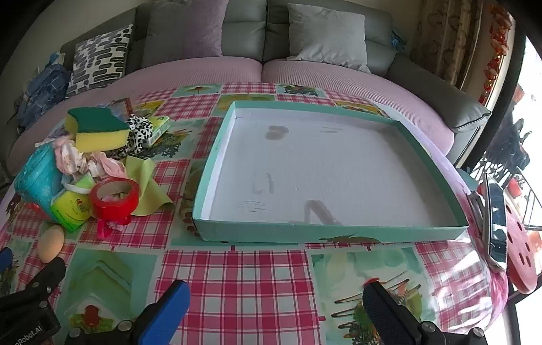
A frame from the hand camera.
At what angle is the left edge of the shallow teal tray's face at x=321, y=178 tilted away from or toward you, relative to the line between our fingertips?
toward me by 3 degrees
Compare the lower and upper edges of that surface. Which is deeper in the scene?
the upper edge
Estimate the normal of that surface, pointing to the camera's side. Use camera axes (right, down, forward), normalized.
x=0.04, y=-0.75, z=-0.66
